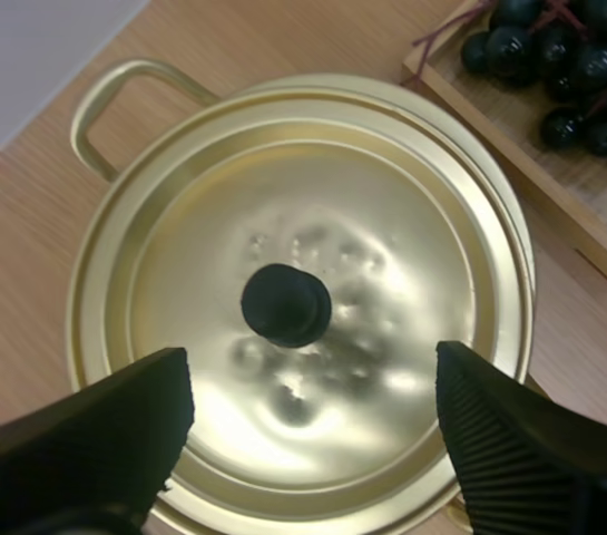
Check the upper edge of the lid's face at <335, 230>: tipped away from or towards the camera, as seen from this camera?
away from the camera
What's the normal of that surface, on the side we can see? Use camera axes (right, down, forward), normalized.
(-0.18, -0.13, -0.97)
